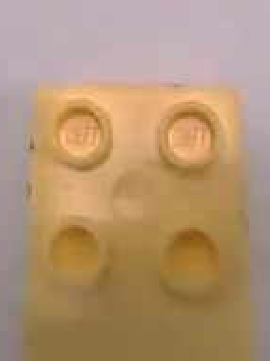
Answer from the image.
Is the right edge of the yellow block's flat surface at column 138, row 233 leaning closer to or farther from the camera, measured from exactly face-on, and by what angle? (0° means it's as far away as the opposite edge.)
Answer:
1° closer
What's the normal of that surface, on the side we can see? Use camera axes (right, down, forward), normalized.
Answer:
[-0.01, -0.02, -1.00]
